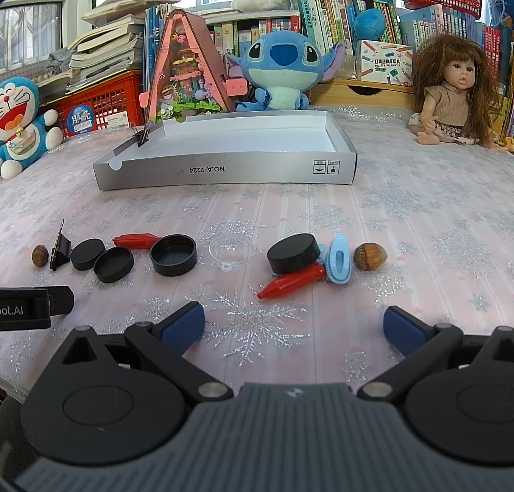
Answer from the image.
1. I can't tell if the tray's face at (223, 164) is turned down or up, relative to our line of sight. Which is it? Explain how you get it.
Normal (right, down, forward): x=-0.09, y=0.60, z=-0.80
Result: down
